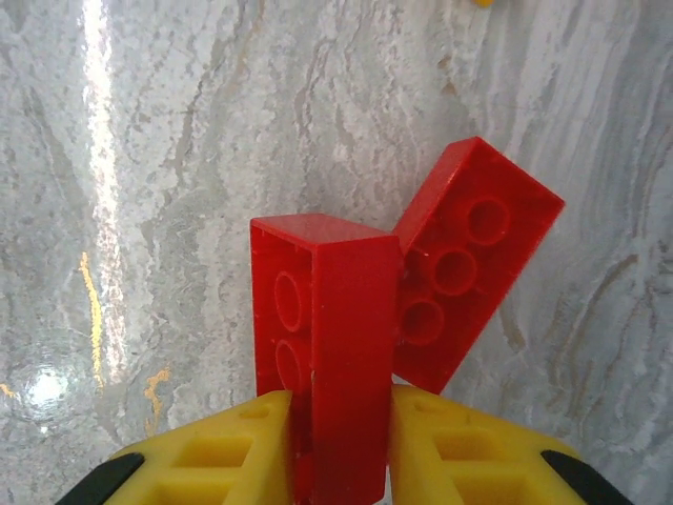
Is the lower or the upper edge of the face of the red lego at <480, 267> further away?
lower
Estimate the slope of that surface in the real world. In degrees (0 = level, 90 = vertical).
3°
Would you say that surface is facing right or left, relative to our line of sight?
right
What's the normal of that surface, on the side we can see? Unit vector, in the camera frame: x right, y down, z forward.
x=0.18, y=0.11, z=-0.98
